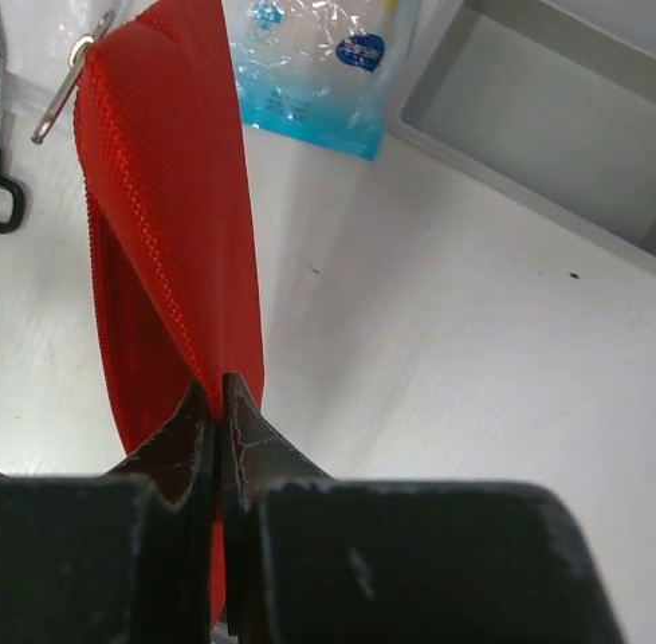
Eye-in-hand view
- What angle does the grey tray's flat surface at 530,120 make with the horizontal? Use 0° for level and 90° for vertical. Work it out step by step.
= Normal (right, down, forward): x=0.04, y=0.22, z=-0.98
Up: x=0.04, y=0.23, z=-0.97
Result: 1°.
